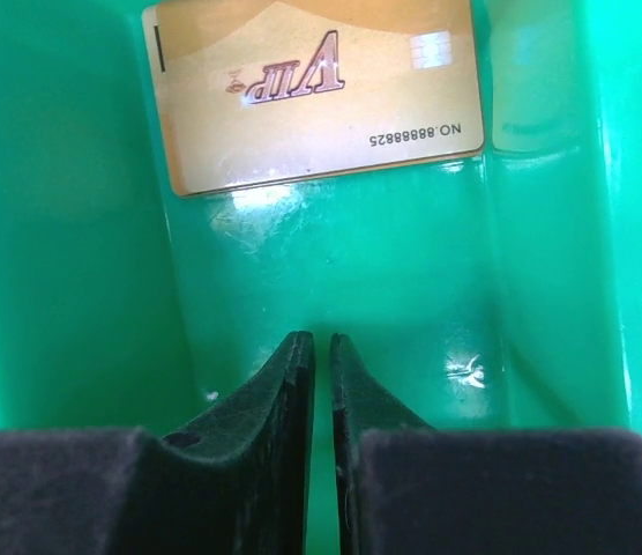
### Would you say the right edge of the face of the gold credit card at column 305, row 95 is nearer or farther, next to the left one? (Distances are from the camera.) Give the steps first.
Normal (right, down, forward): x=-0.15, y=0.17, z=-0.98
Result: Nearer.

